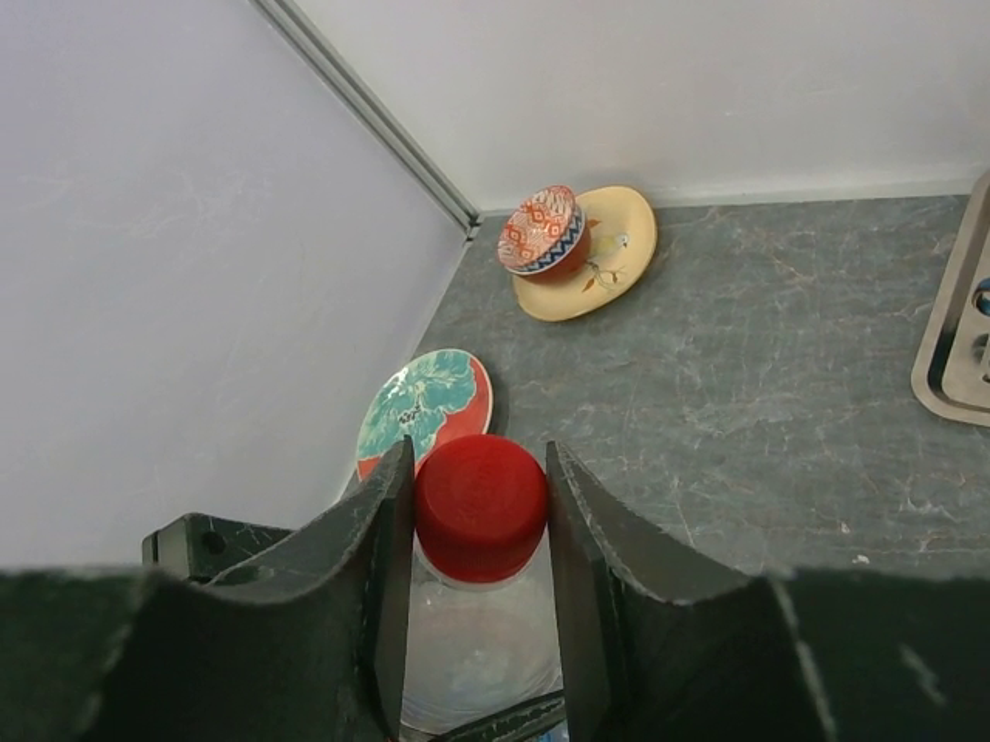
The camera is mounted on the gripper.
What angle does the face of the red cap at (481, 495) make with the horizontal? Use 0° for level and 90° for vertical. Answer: 37 degrees
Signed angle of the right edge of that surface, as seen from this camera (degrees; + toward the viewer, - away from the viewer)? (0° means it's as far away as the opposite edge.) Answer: -3
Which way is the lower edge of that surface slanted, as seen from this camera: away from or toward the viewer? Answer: toward
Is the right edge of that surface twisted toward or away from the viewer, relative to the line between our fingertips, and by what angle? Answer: away by 3 degrees
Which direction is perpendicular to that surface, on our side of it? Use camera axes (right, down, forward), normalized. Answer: [0.06, -0.63, -0.78]
